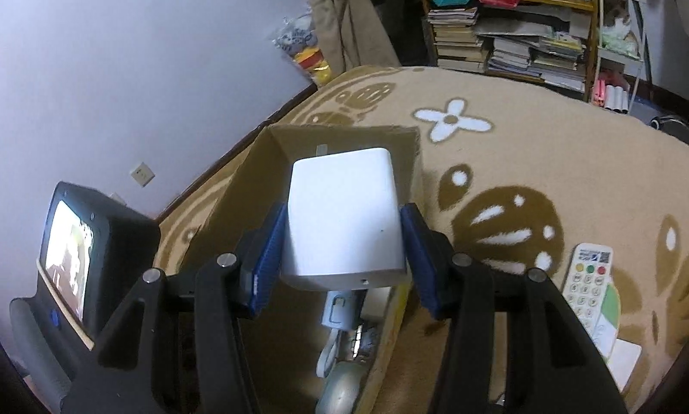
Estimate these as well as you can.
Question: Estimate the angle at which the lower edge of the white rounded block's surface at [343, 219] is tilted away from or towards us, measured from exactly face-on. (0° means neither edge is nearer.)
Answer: Towards us by 16 degrees

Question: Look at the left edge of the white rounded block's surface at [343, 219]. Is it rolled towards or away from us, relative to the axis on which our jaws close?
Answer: Away from us

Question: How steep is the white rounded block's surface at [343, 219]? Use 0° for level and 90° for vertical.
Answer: 18 degrees

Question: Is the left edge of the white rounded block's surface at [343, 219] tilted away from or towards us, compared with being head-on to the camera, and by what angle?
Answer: Away from us by 11 degrees

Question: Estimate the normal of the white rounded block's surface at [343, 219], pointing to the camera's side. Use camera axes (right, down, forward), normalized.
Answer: x=-0.19, y=-0.31, z=-0.93

